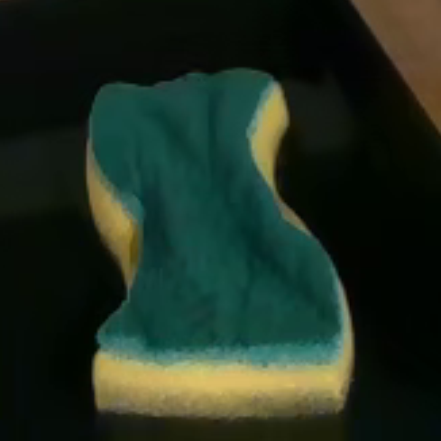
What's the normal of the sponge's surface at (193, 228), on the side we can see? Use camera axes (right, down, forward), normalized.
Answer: x=-0.10, y=-0.65, z=-0.75
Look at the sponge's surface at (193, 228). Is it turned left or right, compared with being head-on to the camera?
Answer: Left.
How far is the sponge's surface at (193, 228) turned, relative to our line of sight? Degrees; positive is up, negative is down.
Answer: 41
